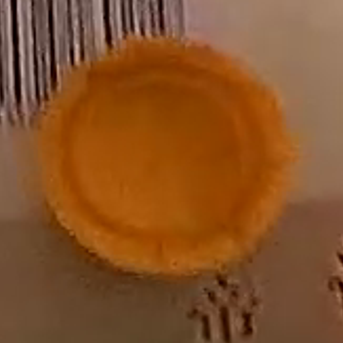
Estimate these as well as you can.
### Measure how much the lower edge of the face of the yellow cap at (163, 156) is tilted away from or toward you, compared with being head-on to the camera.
10° away from me

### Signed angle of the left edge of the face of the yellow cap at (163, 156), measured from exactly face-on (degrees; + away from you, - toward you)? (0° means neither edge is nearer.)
-1

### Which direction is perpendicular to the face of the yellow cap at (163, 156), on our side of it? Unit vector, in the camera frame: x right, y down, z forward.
(0.03, 0.18, -0.98)

